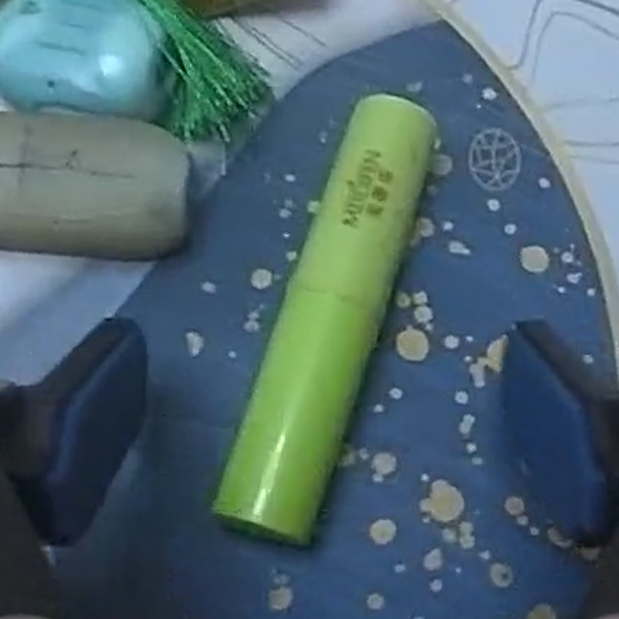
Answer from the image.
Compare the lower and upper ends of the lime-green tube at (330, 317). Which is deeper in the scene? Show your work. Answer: Ends: upper (402, 98); lower (257, 535)
Axis, lower to upper (right, down, forward): [0.31, -0.90, 0.30]
Result: the upper end
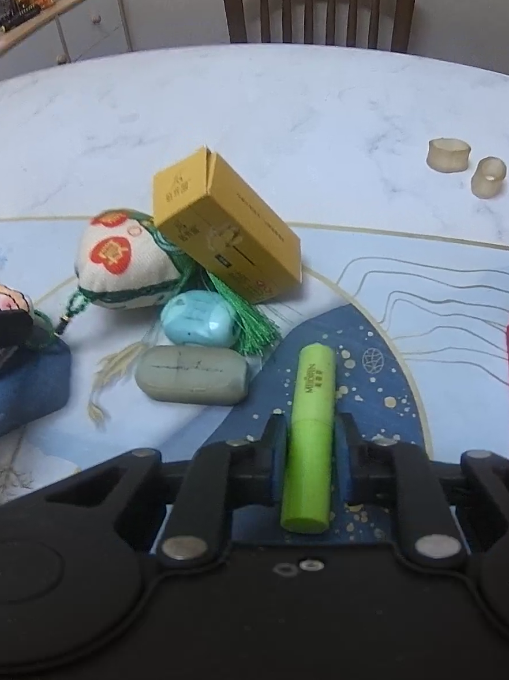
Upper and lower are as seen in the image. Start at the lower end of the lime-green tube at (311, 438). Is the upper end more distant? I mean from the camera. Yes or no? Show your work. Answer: Ends: upper (316, 343); lower (305, 533)
Axis, lower to upper (right, down, forward): [0.14, -0.70, 0.70]
Result: yes
